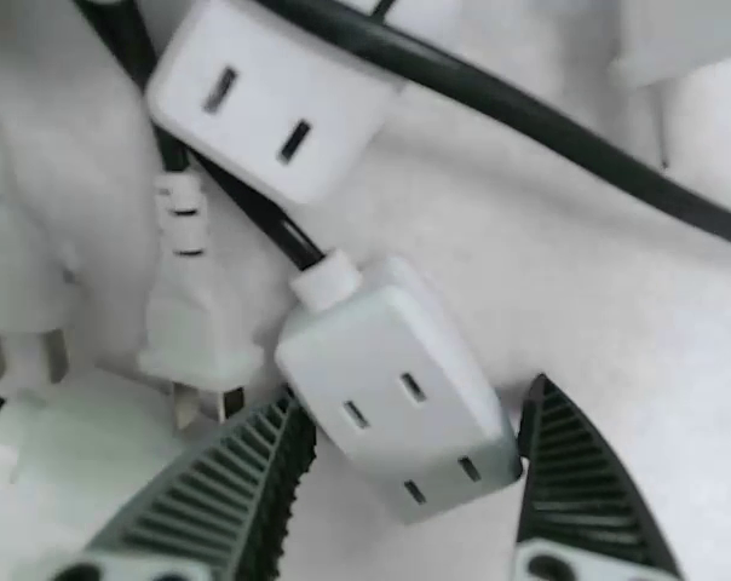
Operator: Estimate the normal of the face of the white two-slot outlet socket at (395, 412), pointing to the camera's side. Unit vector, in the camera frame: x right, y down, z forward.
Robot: [-0.07, 0.47, -0.88]
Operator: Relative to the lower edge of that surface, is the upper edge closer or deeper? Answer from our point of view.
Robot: Closer
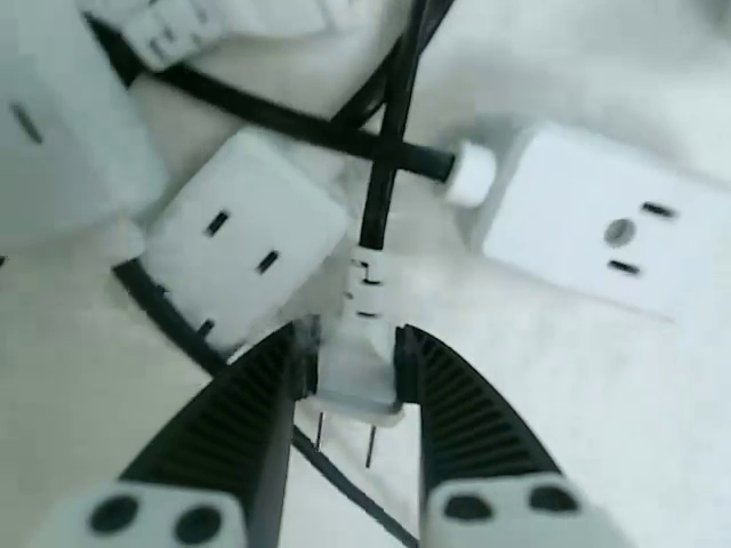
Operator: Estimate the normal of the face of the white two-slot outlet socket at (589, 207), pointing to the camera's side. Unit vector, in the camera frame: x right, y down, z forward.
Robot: [0.02, 0.42, -0.91]
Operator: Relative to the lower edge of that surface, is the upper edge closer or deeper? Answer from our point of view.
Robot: Closer
